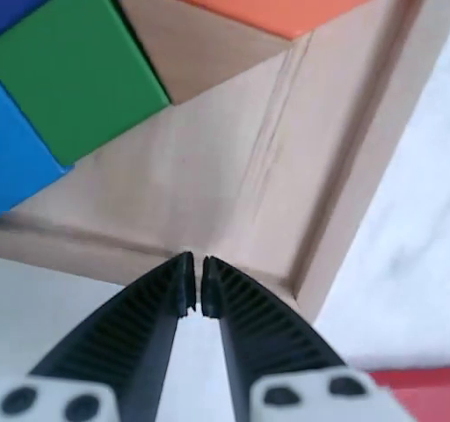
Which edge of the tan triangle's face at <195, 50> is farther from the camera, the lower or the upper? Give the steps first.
Normal (right, down, forward): (-0.01, 0.51, -0.86)
Result: Lower.

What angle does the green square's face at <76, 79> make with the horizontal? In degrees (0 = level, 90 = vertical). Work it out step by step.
Normal (right, down, forward): (-0.02, 0.45, -0.89)
Up: (0.01, 0.41, -0.91)
Result: 3°.

